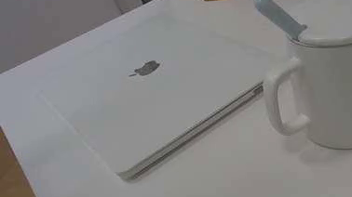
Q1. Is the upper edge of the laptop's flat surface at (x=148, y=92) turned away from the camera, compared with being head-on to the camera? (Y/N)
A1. Y

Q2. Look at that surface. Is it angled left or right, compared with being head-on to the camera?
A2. left

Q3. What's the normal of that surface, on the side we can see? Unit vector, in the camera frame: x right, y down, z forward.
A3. x=-0.38, y=-0.80, z=-0.47

